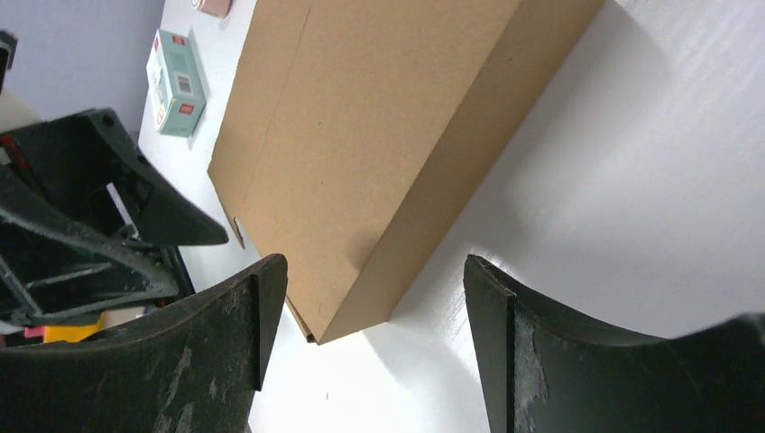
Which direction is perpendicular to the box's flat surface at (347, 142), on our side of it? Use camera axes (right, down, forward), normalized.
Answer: [-0.69, 0.02, -0.72]
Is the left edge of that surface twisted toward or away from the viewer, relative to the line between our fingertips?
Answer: away from the viewer
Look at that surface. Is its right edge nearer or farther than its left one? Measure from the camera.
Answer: nearer
